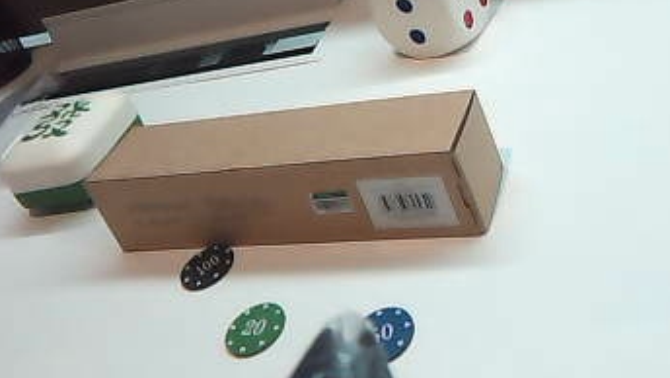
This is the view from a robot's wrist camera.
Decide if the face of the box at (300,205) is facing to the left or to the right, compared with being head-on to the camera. Left
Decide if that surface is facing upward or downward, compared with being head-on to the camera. Down
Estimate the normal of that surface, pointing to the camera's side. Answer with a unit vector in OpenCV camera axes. (-0.36, 0.64, -0.68)
